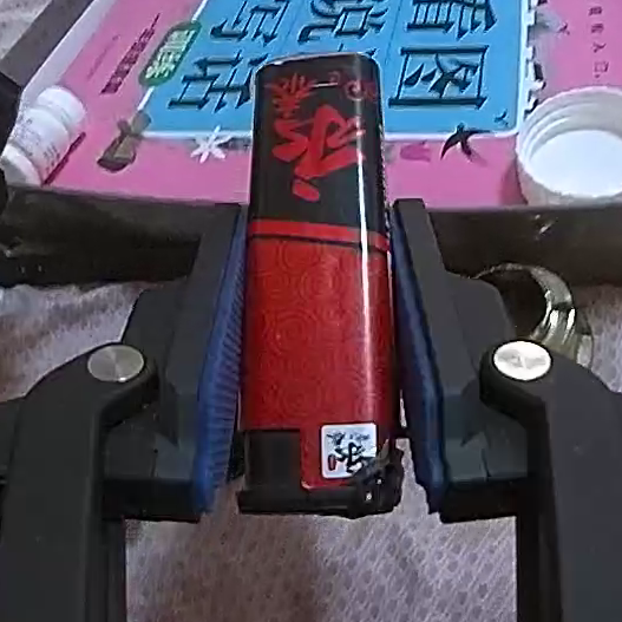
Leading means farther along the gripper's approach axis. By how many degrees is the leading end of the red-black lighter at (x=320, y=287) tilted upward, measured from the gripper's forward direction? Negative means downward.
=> 35
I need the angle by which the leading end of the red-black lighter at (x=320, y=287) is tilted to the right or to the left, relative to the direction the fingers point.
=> Right by 1 deg.
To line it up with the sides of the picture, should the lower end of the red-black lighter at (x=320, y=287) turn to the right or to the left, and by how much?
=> Turn it right by 1 deg.
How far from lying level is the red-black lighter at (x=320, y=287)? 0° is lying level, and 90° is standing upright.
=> 11 deg.
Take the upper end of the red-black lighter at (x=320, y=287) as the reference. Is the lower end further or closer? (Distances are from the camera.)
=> Closer.
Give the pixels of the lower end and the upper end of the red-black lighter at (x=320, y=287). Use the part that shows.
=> (x=317, y=516) and (x=323, y=54)
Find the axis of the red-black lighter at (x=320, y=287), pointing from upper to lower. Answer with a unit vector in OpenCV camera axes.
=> x=-0.02, y=0.95, z=-0.32
